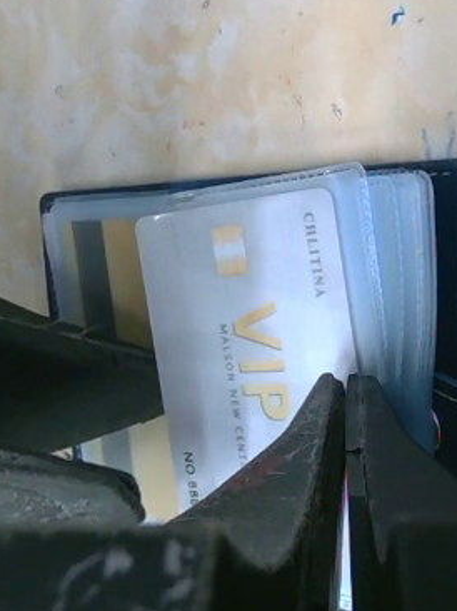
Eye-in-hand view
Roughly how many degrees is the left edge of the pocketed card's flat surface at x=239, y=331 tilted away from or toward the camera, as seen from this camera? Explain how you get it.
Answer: Normal (right, down, forward): (-0.65, 0.19, -0.74)
Result: away by 41 degrees
